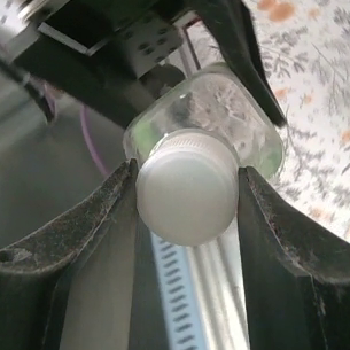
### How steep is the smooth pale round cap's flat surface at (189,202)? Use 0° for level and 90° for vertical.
59°

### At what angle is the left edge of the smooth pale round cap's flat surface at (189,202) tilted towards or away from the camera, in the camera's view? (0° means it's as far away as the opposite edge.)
away by 2°

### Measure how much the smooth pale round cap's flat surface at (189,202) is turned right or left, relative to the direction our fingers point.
left by 1°

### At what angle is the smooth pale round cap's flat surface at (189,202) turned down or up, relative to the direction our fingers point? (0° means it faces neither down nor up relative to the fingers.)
up by 35°

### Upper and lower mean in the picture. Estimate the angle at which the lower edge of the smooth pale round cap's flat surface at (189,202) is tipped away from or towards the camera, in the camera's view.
away by 26°

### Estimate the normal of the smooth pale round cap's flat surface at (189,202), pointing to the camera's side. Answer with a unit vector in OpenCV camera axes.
[-0.06, 0.38, -0.92]

